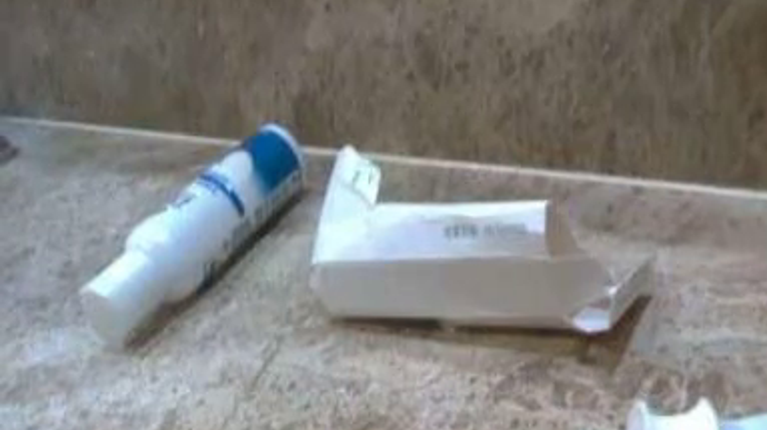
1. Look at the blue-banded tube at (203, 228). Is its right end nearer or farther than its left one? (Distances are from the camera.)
farther
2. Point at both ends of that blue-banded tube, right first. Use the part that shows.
(299, 145) and (91, 324)
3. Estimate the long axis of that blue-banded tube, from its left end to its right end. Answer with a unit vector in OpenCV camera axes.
x=0.54, y=-0.51, z=0.67
